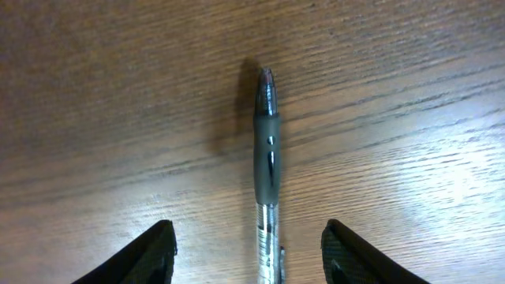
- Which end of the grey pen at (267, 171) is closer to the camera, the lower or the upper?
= the upper end
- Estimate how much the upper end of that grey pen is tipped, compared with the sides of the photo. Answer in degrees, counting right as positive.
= -1
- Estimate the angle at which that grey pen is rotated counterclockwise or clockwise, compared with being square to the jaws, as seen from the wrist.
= 2 degrees counterclockwise
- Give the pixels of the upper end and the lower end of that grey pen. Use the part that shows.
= (265, 68) and (268, 283)
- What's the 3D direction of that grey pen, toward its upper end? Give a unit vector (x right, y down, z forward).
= x=-0.03, y=-0.93, z=-0.36
